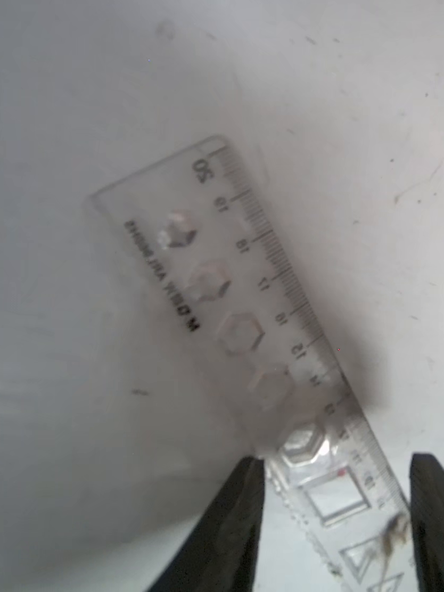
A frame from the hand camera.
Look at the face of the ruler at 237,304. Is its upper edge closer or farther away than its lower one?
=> Closer.
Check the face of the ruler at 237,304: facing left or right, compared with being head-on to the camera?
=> Right.
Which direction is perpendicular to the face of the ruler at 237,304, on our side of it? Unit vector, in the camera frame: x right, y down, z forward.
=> x=0.10, y=0.26, z=-0.96
